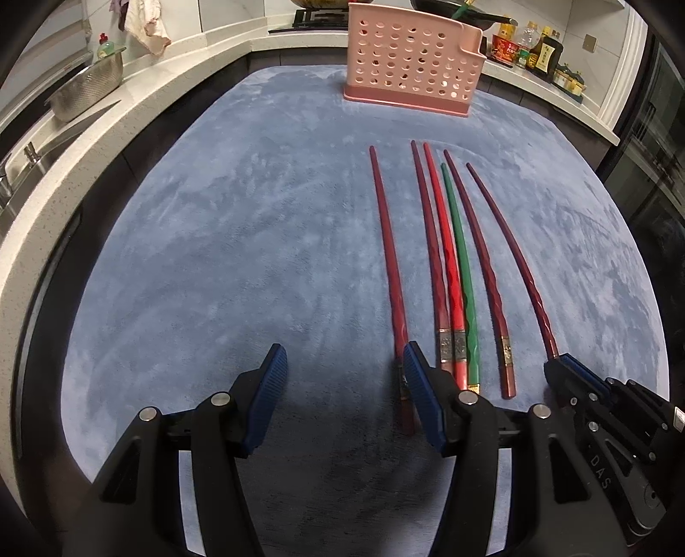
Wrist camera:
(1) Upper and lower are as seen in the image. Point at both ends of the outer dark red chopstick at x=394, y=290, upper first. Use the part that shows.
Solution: x=372, y=146 and x=406, y=435
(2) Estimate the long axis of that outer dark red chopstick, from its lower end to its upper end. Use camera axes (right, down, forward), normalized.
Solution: [-0.02, -0.88, 0.48]
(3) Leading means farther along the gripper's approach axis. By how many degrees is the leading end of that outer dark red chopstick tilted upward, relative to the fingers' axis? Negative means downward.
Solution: 46
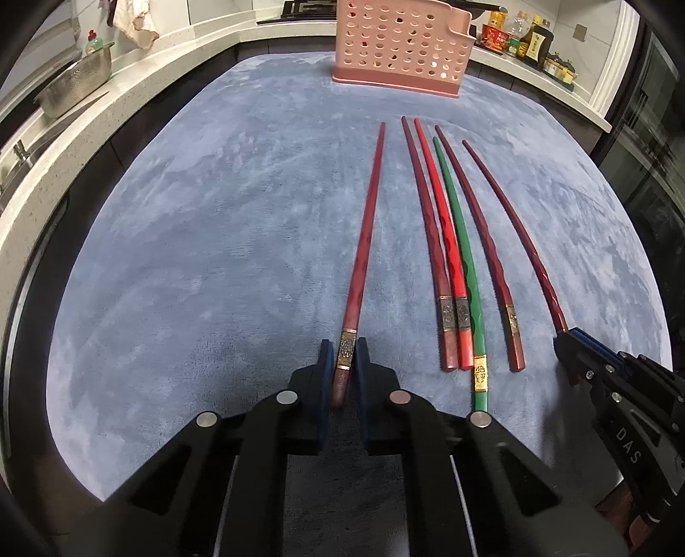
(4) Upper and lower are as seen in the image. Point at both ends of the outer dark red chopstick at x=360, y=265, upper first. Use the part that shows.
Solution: x=383, y=122 and x=335, y=408
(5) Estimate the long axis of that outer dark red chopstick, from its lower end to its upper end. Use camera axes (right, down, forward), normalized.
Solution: [0.18, -0.86, 0.47]
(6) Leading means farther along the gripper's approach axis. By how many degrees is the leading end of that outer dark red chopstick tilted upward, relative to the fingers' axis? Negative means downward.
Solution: 46
